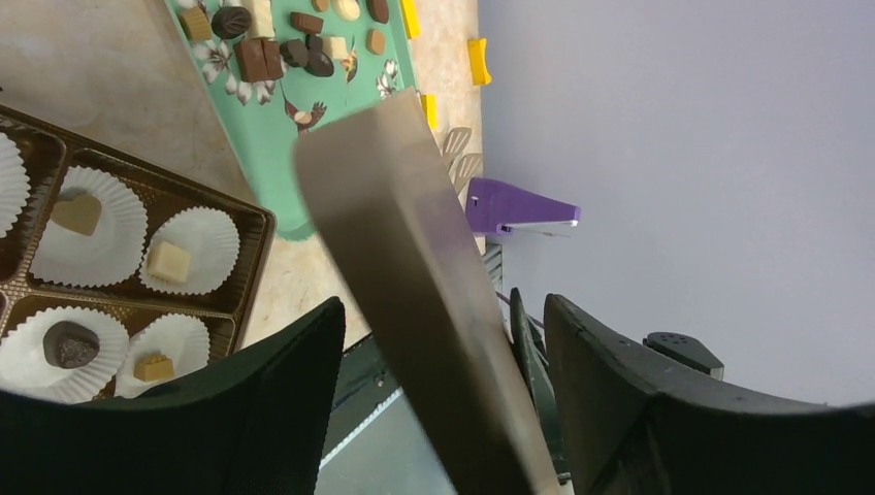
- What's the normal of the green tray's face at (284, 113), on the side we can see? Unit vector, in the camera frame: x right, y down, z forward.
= [0.85, 0.13, -0.52]
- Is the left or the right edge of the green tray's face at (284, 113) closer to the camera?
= The left edge
